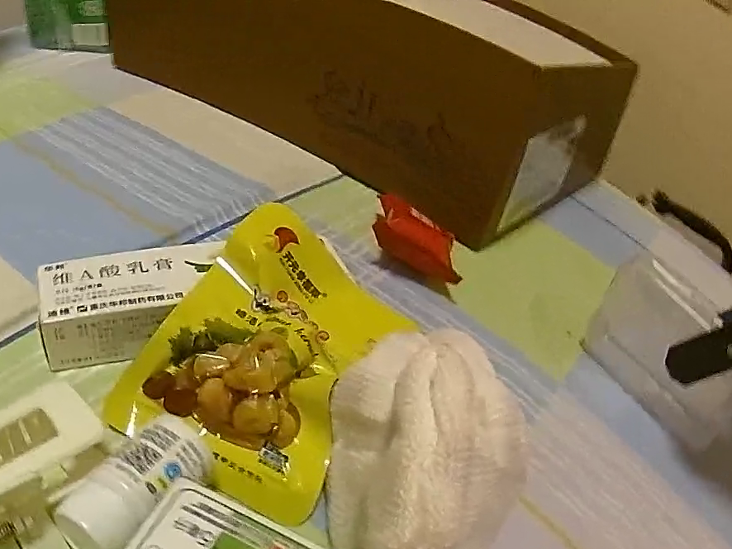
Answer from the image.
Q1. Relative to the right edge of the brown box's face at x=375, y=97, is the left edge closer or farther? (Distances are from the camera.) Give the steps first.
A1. Normal (right, down, forward): [-0.61, 0.37, -0.70]
Result: Farther.

